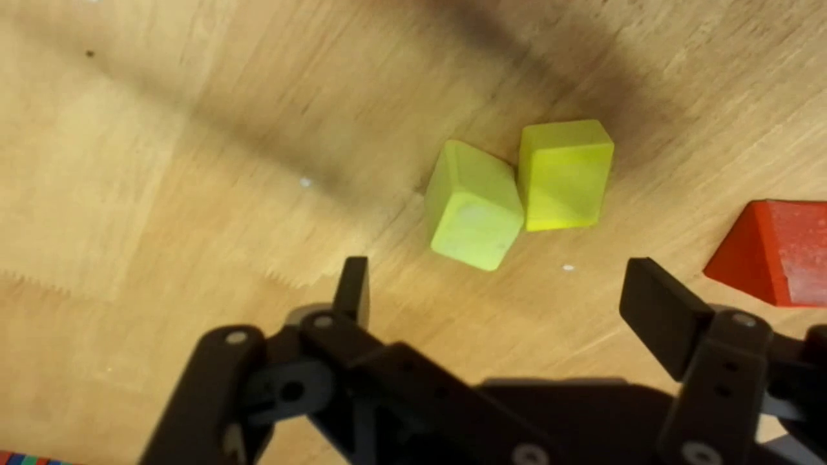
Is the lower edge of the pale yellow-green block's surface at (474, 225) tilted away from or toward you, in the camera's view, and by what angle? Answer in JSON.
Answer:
{"direction": "away", "degrees": 39}
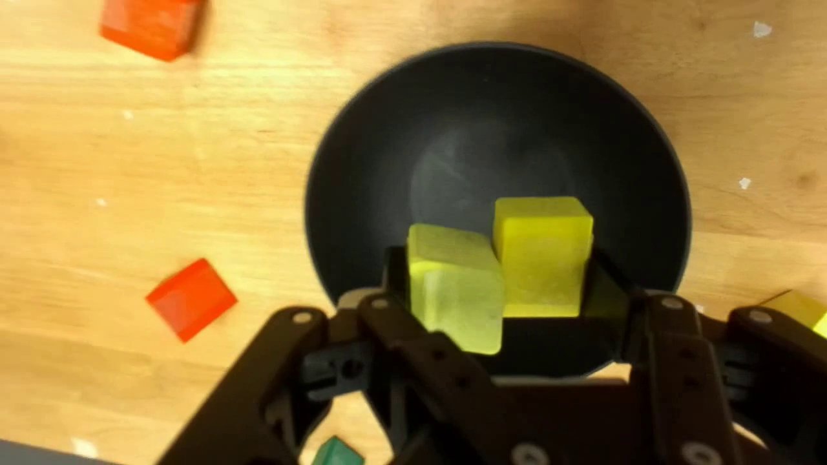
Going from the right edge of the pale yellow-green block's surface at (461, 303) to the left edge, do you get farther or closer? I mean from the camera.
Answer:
Closer.
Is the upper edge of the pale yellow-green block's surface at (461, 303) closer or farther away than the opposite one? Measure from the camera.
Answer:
Closer.
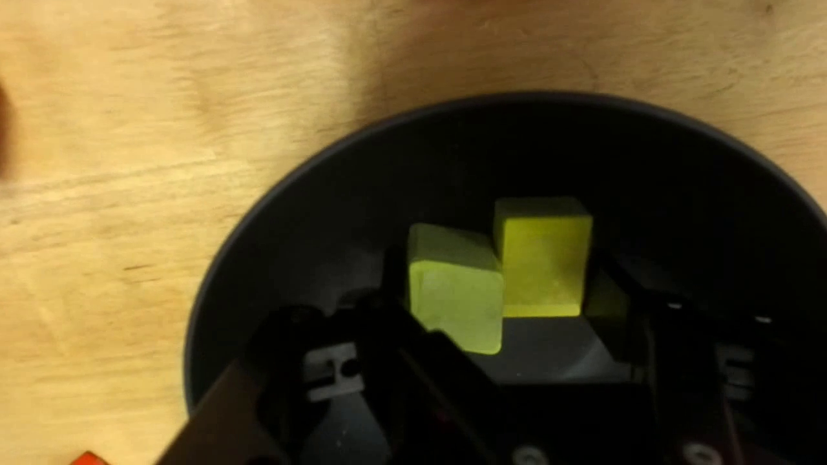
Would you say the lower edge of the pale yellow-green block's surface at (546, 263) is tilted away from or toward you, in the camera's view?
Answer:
Away.
